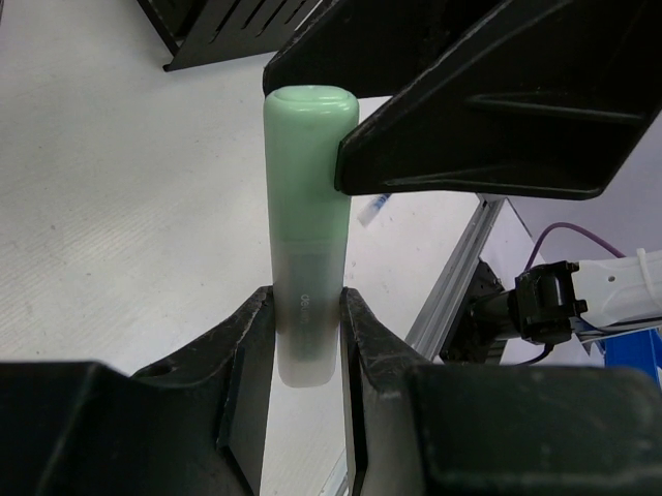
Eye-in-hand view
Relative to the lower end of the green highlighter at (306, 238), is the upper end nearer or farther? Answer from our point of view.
nearer
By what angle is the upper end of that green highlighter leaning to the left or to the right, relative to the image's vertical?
0°
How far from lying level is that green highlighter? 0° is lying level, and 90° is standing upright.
44°
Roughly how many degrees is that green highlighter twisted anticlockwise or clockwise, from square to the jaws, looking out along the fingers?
2° clockwise
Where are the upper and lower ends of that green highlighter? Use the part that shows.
(306, 85) and (306, 386)
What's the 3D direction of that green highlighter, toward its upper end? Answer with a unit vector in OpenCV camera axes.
[0.04, -0.79, -0.61]
